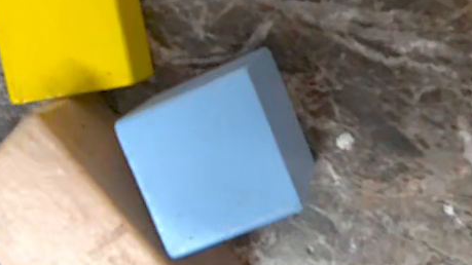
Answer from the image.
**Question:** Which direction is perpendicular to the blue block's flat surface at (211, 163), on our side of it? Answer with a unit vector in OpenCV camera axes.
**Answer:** x=-0.18, y=0.24, z=-0.95

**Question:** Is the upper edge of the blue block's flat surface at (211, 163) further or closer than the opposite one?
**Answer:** closer

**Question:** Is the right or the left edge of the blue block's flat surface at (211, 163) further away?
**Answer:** left

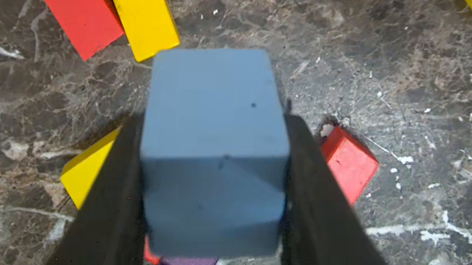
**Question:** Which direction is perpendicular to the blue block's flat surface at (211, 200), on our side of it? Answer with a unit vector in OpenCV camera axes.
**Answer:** x=0.06, y=0.64, z=-0.76

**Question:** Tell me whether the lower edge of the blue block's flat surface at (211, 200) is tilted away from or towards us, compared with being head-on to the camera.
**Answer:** away

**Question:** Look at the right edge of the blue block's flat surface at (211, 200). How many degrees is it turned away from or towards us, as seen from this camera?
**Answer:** away by 1 deg

